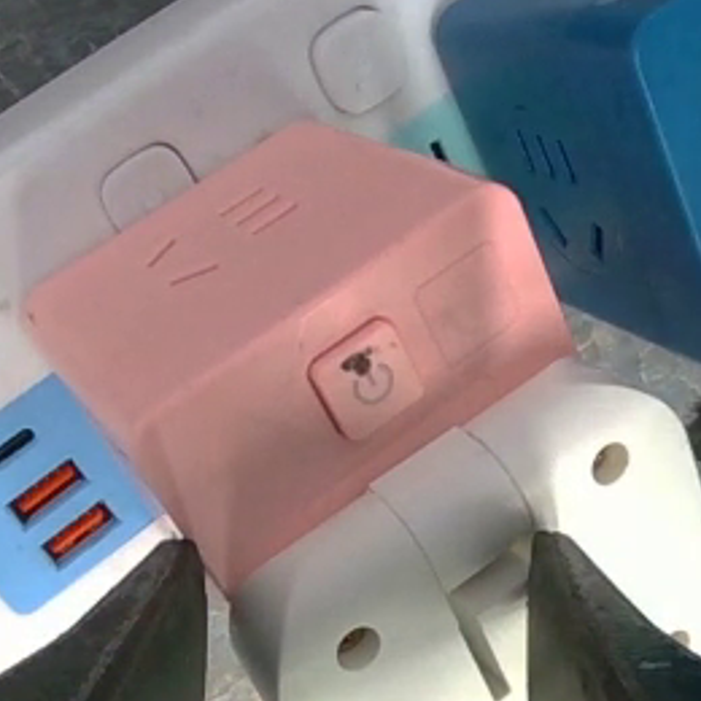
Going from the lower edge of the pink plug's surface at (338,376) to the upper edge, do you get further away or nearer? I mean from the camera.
nearer

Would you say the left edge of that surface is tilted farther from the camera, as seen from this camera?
no

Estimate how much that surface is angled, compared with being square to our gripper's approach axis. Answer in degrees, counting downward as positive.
-37

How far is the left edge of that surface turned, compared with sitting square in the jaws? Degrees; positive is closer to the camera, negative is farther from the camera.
23

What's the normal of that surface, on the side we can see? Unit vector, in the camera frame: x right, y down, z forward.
x=0.37, y=0.17, z=-0.91

